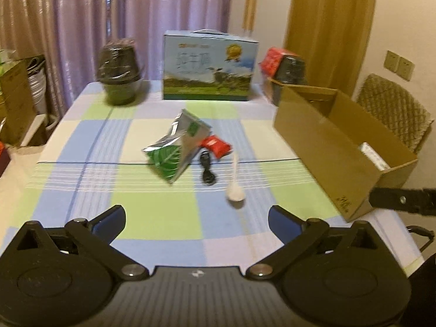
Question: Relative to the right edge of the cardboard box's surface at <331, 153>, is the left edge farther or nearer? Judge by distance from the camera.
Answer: farther

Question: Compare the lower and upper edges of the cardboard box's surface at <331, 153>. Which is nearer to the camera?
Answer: the upper edge

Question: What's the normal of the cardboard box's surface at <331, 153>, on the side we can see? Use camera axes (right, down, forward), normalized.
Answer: x=-0.95, y=0.12, z=-0.28

